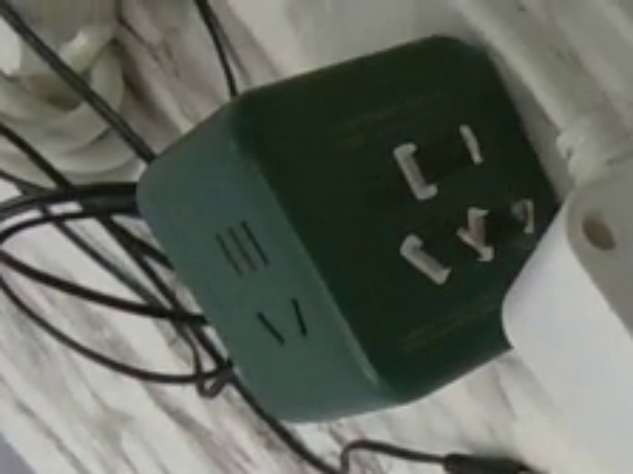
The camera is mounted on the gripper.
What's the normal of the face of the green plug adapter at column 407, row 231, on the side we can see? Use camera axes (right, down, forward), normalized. [0.34, -0.20, -0.92]
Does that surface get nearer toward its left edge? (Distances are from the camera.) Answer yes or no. yes
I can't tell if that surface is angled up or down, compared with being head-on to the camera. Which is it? up
